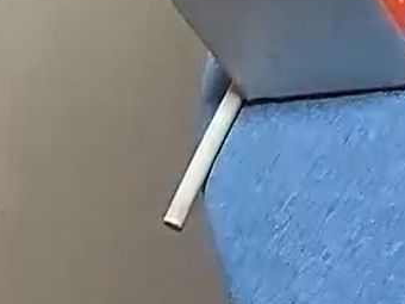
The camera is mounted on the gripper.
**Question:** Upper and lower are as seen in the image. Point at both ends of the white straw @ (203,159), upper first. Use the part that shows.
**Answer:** (237,91) and (171,228)

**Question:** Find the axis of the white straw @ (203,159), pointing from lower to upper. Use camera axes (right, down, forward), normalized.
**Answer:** (0.43, -0.80, 0.43)

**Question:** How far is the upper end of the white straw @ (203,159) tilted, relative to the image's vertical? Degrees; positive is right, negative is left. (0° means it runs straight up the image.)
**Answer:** 26

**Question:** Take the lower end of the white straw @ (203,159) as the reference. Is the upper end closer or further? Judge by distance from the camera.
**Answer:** Further.

